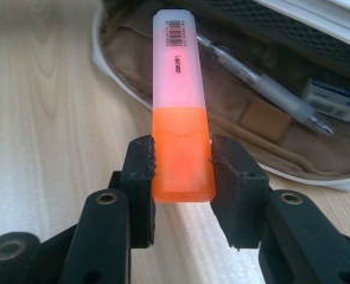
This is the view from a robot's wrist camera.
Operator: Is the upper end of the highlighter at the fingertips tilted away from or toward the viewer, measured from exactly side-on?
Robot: Away.
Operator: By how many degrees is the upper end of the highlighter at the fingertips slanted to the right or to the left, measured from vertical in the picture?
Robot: Left by 5°.
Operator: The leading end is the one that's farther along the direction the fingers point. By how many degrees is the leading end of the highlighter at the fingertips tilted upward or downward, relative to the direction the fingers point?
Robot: Up by 41°.
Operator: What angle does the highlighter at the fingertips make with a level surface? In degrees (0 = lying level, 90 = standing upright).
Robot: 4°.
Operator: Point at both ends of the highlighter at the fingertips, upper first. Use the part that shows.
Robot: (170, 9) and (187, 202)
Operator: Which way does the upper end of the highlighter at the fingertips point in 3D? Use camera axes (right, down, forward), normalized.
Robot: [-0.06, -0.85, 0.52]
